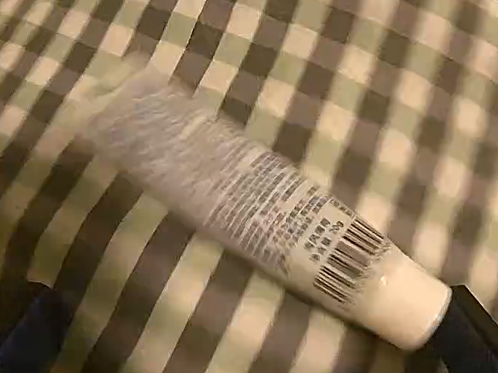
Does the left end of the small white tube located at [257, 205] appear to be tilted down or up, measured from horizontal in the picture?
up
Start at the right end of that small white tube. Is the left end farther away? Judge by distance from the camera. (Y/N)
Y
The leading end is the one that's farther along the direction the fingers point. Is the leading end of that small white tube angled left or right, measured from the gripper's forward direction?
left
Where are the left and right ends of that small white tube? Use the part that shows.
[81, 77] and [435, 328]
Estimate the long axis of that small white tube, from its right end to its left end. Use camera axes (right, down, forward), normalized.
[-0.79, -0.55, 0.28]
